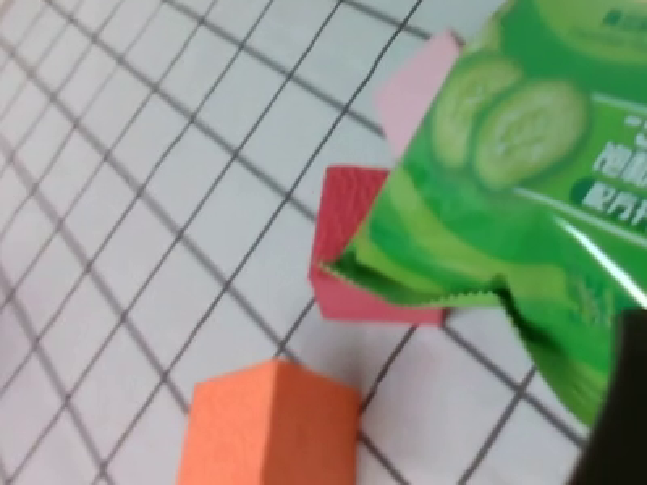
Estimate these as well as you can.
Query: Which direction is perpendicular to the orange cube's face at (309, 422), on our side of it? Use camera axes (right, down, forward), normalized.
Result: (0.70, -0.22, -0.68)
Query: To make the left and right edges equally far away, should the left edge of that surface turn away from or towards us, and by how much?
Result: turn it 44 deg away from us
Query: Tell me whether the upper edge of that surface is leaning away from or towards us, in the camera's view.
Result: away from us
